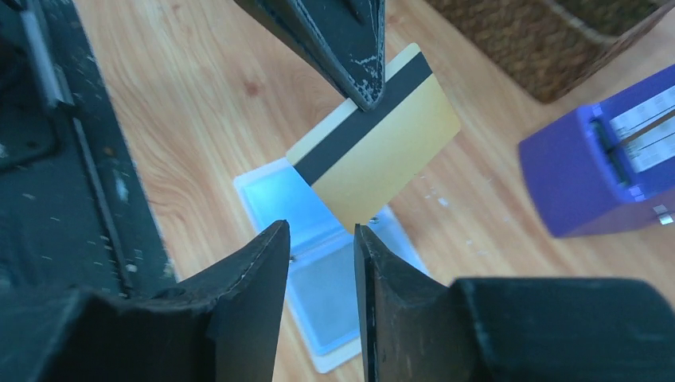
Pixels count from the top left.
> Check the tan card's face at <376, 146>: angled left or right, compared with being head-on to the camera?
Right.
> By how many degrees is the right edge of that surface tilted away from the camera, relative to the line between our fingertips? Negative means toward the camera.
22
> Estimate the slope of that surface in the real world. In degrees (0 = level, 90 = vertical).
33°.
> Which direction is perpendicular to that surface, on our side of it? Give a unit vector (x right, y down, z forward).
x=0.38, y=0.11, z=-0.92
